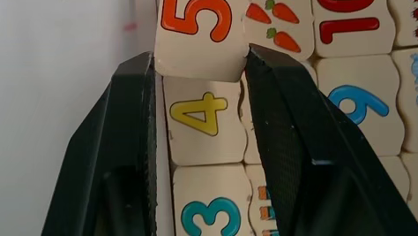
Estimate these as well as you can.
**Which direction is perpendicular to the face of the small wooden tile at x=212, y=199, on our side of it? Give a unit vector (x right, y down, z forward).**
(0.00, 0.19, -0.98)

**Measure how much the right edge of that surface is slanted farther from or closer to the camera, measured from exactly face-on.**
0°

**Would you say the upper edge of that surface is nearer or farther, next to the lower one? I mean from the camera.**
Nearer

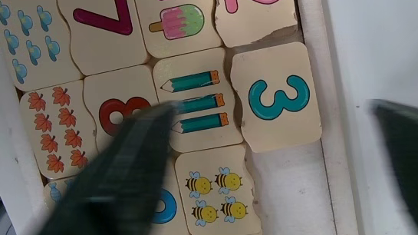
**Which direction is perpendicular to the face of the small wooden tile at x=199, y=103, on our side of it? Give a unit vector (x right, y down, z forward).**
(-0.20, 0.25, -0.95)

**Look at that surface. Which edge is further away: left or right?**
The left edge

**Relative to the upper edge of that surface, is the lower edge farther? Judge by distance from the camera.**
Yes

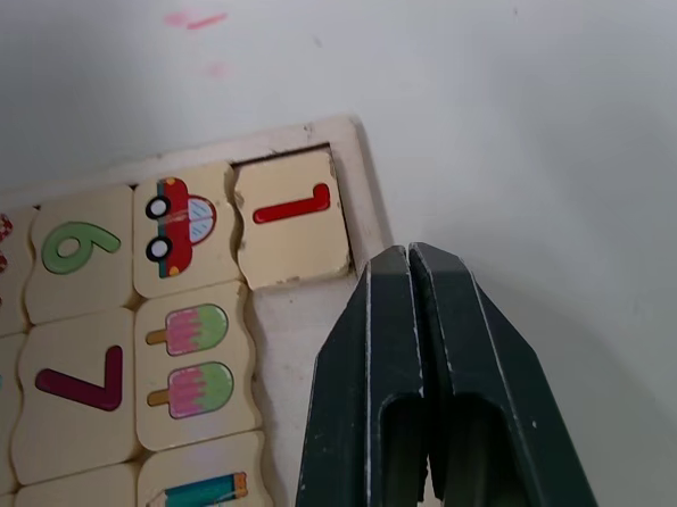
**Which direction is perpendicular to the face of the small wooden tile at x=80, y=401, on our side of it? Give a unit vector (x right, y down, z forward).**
(-0.12, -0.34, -0.93)

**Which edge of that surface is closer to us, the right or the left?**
The right edge

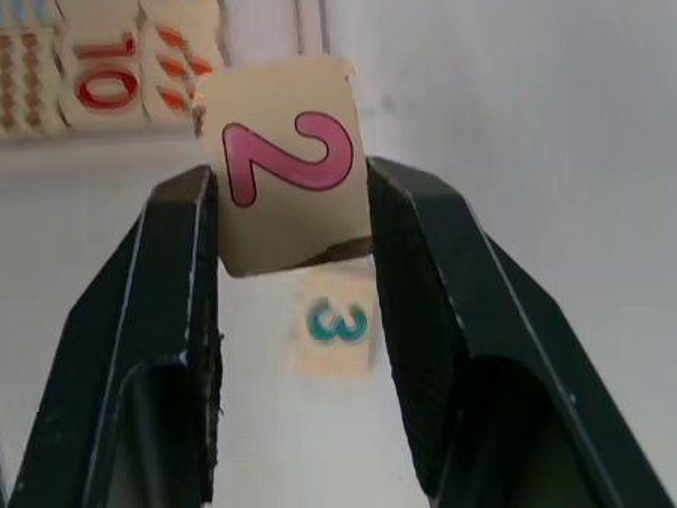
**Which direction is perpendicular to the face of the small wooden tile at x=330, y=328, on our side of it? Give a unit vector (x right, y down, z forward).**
(0.27, 0.04, -0.96)

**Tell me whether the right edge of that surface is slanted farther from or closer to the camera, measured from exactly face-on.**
Farther from the camera

